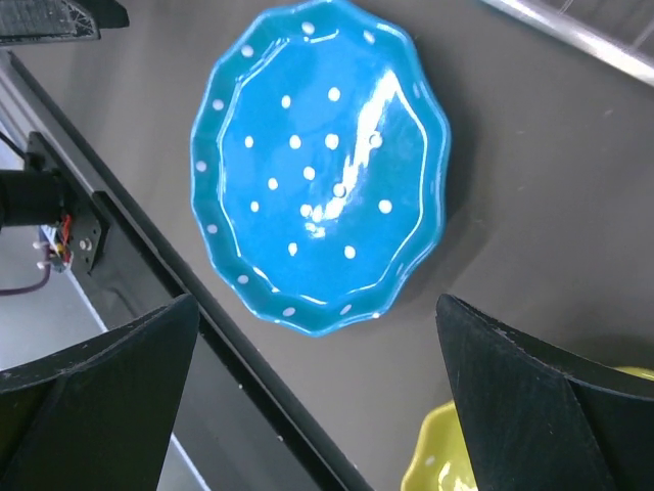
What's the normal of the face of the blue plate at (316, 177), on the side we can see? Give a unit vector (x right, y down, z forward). [-0.58, 0.11, -0.80]
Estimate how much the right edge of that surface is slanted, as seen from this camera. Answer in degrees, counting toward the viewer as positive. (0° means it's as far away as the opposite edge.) 37
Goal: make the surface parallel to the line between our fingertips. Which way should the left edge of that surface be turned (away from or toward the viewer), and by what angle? Turn it toward the viewer by 36 degrees.
